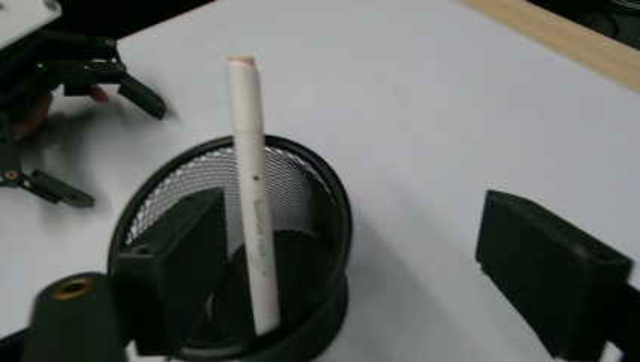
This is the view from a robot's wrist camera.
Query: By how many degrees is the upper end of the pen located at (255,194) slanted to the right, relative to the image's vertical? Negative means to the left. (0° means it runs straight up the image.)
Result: -6
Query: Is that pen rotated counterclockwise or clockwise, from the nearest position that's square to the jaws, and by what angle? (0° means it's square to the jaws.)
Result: CCW by 3 degrees
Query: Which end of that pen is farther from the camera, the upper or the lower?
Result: lower
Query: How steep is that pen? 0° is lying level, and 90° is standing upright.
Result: 49 degrees
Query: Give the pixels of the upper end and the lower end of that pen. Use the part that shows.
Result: (241,57) and (270,333)
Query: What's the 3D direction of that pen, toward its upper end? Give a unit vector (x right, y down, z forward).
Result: x=-0.05, y=-0.96, z=-0.28
